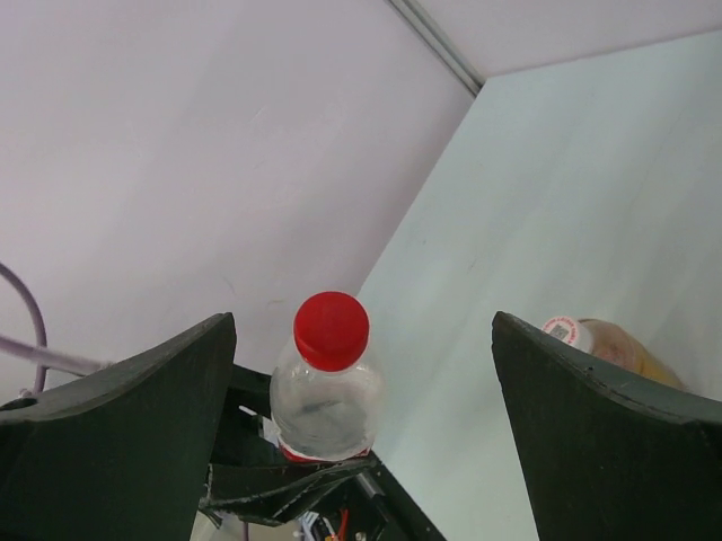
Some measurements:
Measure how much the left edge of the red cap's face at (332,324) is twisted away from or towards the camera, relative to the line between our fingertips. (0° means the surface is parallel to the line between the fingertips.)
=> towards by 3 degrees
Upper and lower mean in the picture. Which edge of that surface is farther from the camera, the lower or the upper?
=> upper
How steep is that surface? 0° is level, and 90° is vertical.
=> 51 degrees
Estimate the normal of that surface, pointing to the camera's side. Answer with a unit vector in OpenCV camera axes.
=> [0.03, -0.44, -0.90]
